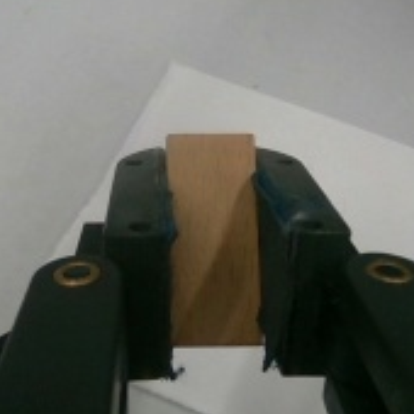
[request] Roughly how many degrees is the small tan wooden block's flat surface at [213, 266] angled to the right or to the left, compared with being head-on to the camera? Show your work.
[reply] Normal (right, down, forward): (0.06, -0.03, -1.00)
Result: right by 4 degrees
